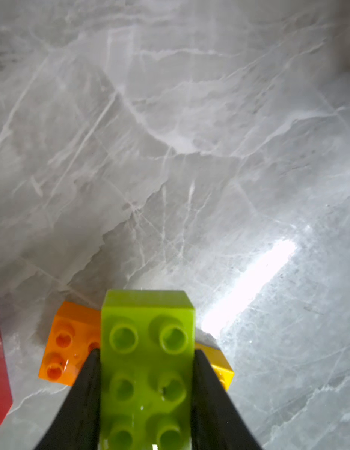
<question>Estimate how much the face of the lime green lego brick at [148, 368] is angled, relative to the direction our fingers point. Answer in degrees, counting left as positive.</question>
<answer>0</answer>
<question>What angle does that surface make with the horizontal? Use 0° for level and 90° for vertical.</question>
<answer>10°.</answer>
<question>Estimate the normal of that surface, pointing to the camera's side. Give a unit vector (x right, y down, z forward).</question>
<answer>[0.11, -0.06, -0.99]</answer>
